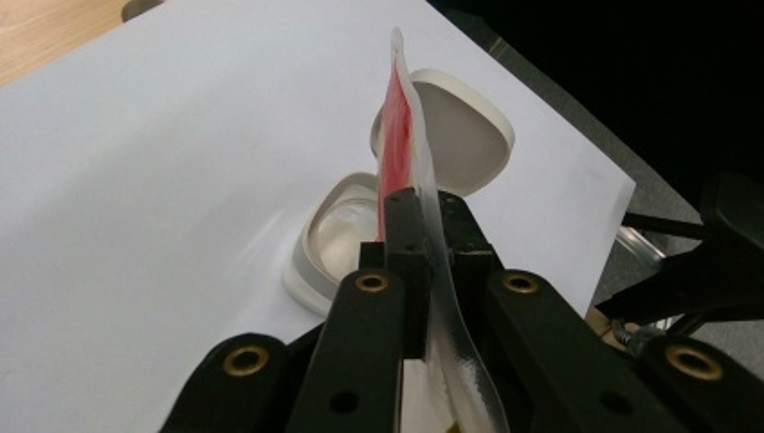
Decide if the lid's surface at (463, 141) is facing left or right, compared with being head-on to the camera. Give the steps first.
Normal (right, down, forward): (-0.50, 0.71, -0.49)
Result: Left
